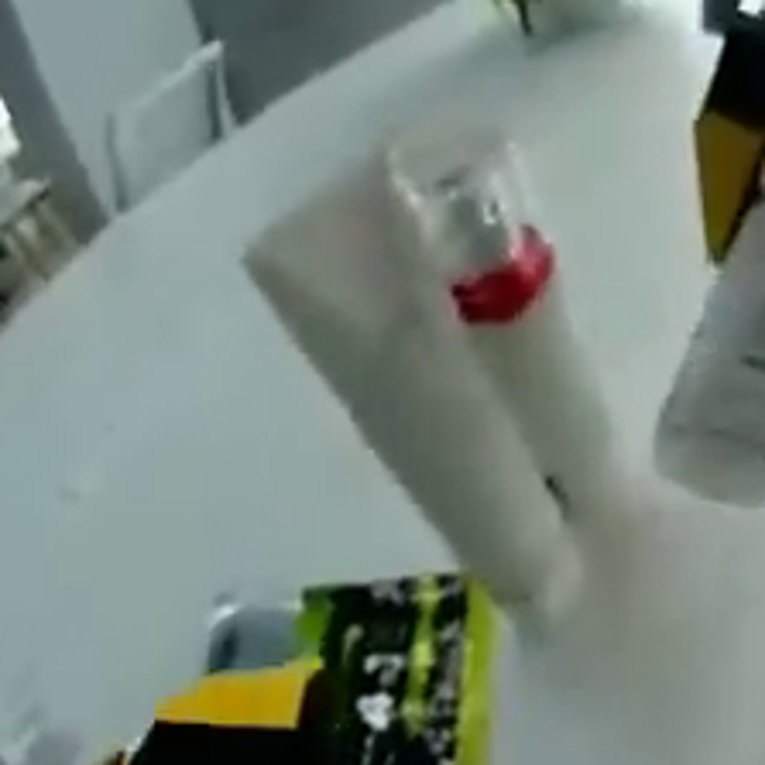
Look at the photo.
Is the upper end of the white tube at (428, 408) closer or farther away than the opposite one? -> closer
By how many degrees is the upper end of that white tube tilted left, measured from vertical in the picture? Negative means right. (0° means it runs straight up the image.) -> 32
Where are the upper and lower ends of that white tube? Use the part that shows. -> (307, 199) and (564, 608)
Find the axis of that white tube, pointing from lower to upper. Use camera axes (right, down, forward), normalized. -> [-0.47, -0.72, -0.50]
